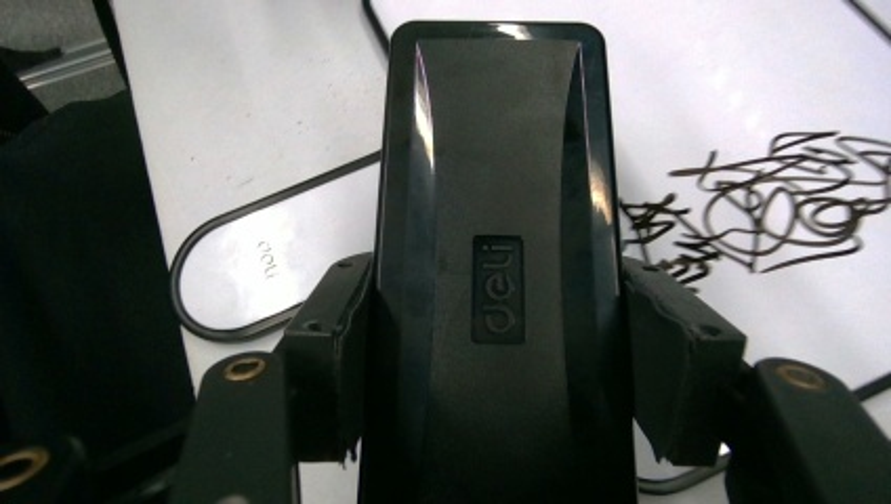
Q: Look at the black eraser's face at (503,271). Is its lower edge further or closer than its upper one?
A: Closer
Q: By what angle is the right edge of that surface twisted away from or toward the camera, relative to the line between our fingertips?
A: 3° toward
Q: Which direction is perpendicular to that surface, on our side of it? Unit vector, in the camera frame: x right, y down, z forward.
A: (-0.05, -0.27, -0.96)
